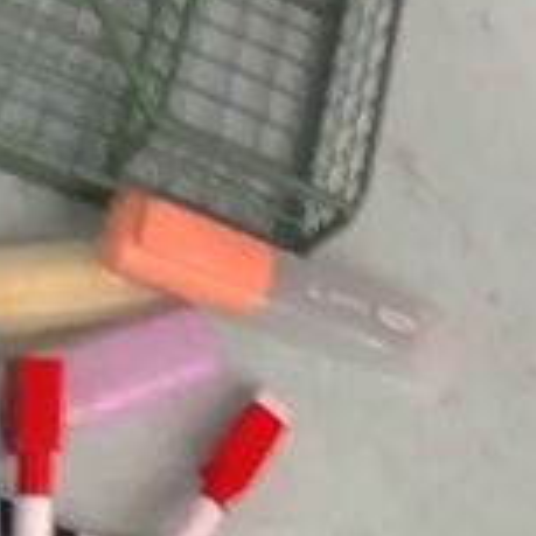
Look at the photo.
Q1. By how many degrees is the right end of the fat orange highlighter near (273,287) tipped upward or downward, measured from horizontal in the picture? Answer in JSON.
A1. {"direction": "down", "degrees": 20}

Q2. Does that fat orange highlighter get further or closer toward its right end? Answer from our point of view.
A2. further

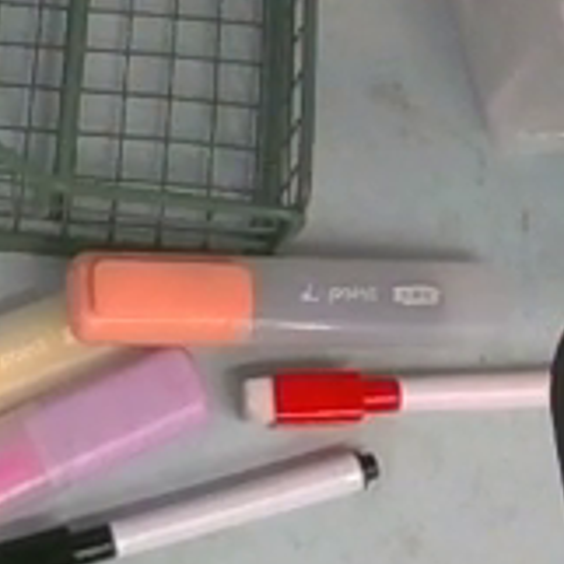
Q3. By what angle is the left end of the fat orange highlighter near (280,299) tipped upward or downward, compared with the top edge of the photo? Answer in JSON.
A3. {"direction": "none", "degrees": 0}

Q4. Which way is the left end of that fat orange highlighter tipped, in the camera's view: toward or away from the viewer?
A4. toward

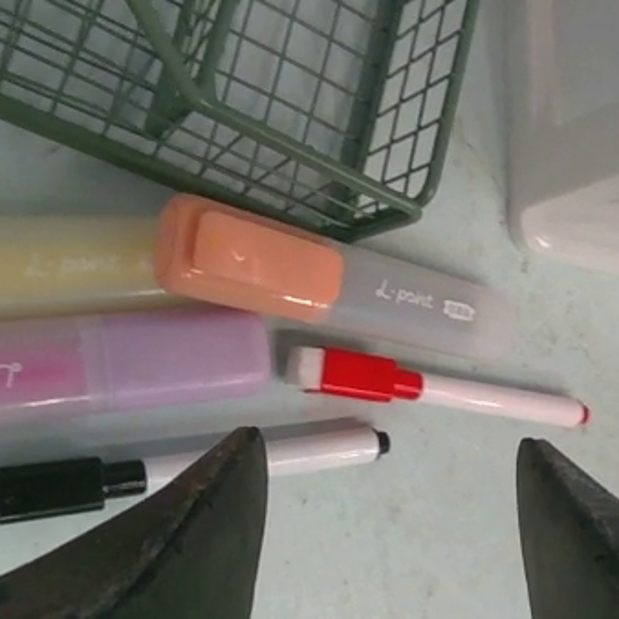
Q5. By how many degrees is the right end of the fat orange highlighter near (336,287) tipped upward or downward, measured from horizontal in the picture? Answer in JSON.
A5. {"direction": "down", "degrees": 14}

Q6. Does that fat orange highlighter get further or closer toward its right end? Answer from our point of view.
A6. further

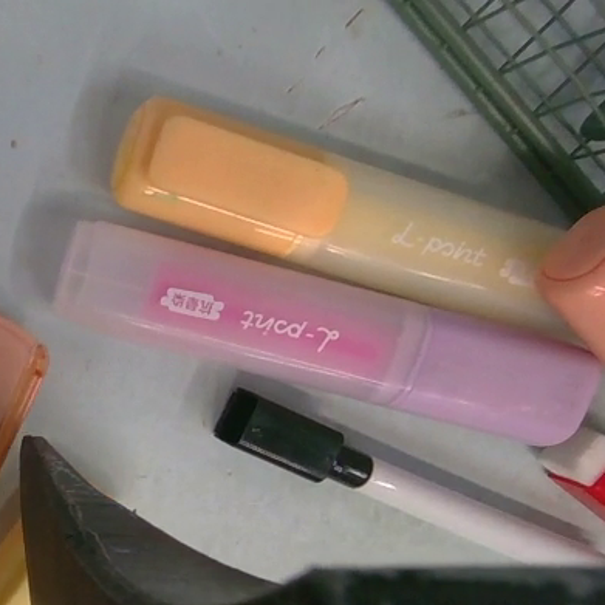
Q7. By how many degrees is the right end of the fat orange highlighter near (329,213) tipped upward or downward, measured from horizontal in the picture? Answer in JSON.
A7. {"direction": "down", "degrees": 20}

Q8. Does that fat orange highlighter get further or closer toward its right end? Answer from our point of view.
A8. further

